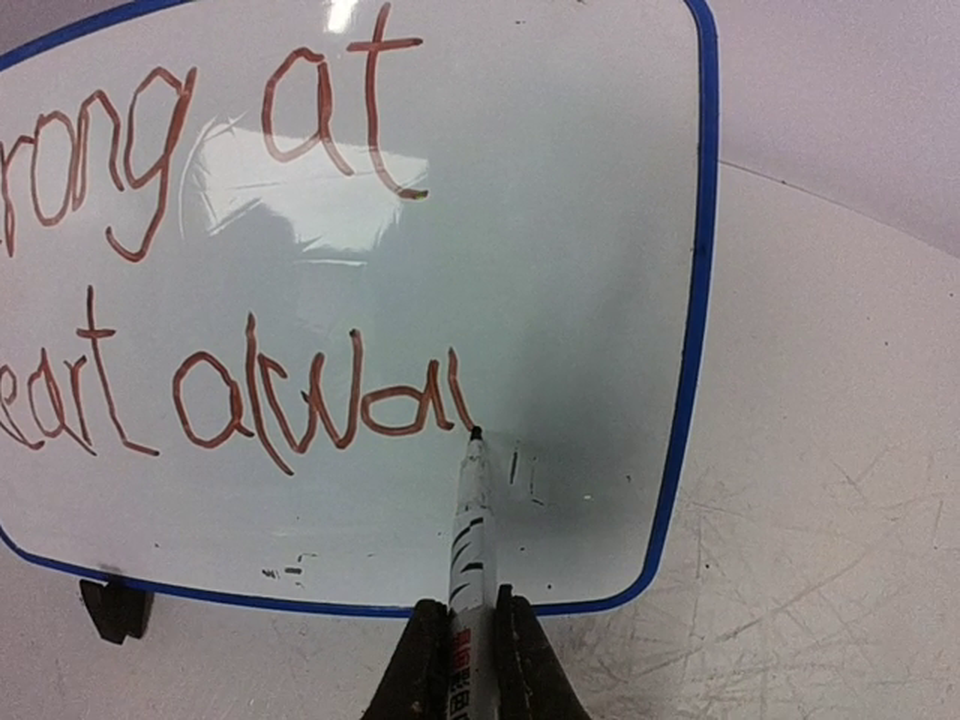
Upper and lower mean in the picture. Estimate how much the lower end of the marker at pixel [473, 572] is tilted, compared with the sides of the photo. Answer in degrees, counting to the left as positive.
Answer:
1
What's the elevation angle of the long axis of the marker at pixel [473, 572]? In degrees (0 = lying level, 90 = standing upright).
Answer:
32 deg.
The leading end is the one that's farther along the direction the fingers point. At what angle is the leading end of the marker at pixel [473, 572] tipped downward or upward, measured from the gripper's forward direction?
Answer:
6 deg down.
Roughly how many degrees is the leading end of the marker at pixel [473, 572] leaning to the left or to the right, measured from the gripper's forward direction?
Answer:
1 deg right.
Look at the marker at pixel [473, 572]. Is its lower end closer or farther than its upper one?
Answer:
Closer.
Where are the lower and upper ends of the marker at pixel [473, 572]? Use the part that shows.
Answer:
[470, 719] and [475, 426]
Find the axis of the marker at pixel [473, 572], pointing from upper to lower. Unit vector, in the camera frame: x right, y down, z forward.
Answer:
(0.00, 0.35, -0.94)
